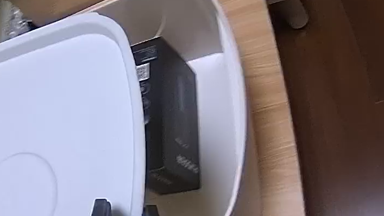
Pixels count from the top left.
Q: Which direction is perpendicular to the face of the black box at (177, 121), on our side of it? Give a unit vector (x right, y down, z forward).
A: [0.90, -0.21, -0.39]
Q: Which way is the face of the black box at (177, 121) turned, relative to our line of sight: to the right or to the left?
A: To the right
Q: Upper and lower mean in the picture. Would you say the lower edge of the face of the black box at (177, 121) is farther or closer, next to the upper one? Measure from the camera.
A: Closer
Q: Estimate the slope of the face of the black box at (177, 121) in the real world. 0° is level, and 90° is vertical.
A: 87°
